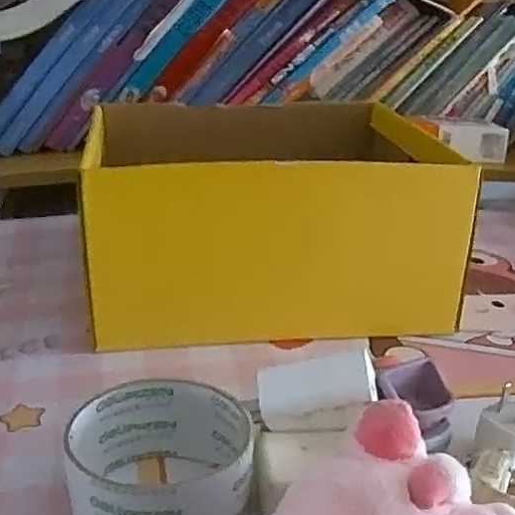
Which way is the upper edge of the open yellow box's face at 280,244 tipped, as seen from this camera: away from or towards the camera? Towards.
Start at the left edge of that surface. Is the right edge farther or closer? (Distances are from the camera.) Farther.
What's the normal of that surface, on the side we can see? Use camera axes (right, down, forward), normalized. [0.16, 0.40, -0.90]
